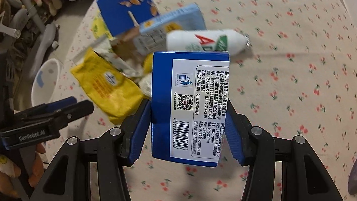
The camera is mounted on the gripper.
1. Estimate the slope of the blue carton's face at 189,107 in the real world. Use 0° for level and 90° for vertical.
25°.
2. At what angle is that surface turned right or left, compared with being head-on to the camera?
15° left.
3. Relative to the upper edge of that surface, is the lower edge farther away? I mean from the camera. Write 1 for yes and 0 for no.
1
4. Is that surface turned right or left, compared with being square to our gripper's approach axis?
Left.
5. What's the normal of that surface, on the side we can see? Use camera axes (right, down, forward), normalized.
x=-0.32, y=0.19, z=-0.93
